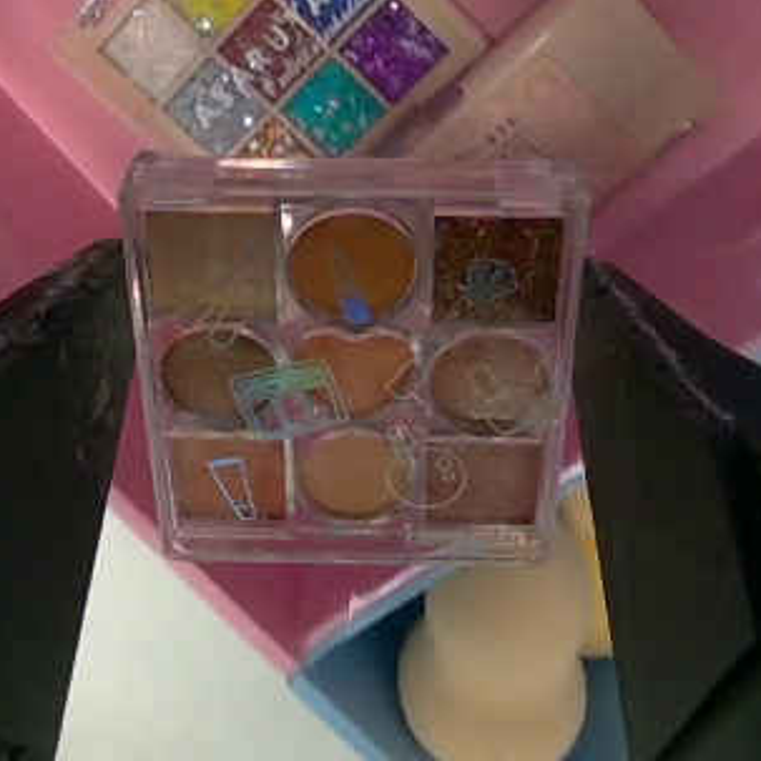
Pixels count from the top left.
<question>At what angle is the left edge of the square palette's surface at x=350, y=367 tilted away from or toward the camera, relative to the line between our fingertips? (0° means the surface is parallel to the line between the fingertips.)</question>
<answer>0°</answer>
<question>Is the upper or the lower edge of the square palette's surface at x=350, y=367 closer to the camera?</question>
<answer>the upper edge</answer>
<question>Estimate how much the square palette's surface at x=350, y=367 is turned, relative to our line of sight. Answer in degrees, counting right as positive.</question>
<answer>-3</answer>
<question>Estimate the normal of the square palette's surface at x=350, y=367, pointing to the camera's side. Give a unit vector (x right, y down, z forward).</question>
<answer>[-0.02, 0.54, -0.84]</answer>
